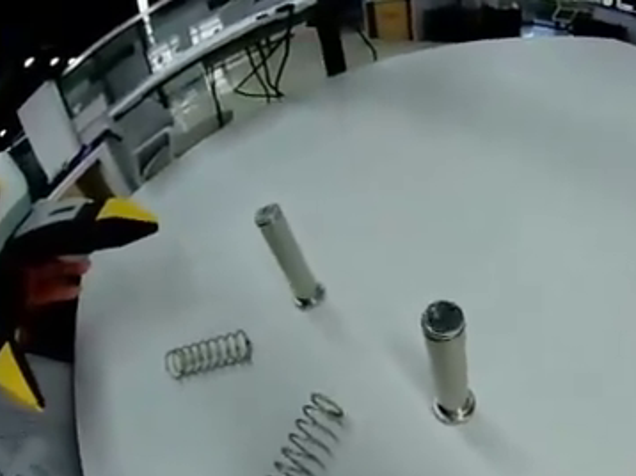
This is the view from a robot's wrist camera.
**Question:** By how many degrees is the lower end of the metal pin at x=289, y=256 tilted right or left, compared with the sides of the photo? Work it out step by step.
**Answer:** Ends: lower x=315, y=306; upper x=265, y=206
Result: 27 degrees right

